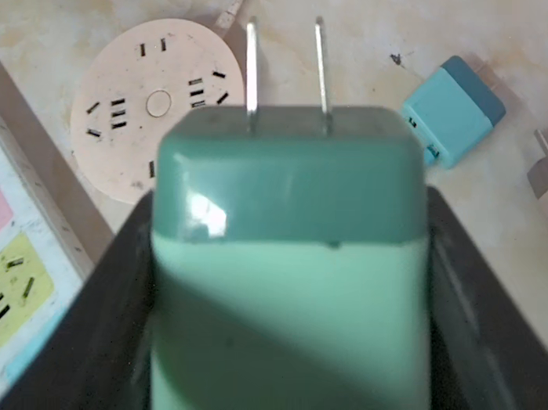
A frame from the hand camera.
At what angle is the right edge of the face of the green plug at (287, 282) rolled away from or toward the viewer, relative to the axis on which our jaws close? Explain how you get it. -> Normal (right, down, forward): x=-0.04, y=0.37, z=-0.93
Line between the fingertips: x=1.00, y=0.00, z=-0.02
Result: 2 degrees toward the viewer
